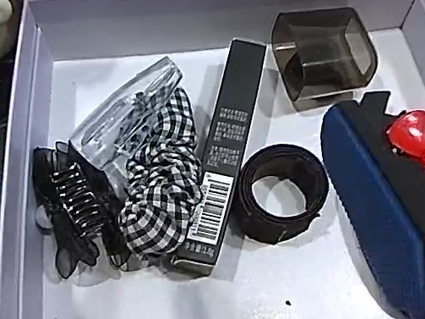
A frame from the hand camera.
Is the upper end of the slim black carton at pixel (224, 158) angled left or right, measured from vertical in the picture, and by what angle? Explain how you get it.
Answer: Ends: upper (248, 41); lower (195, 273)
Result: 13° right
